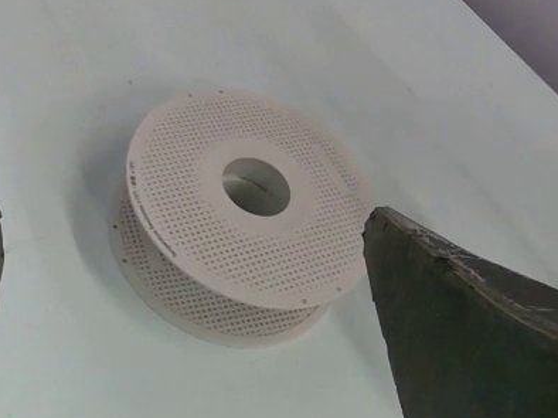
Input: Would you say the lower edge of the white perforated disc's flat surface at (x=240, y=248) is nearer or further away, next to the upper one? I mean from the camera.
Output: nearer
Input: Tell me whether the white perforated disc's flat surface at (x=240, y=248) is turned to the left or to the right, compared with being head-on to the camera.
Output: to the right
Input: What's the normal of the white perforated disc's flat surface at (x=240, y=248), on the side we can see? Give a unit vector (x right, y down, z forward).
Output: (0.38, -0.56, -0.73)
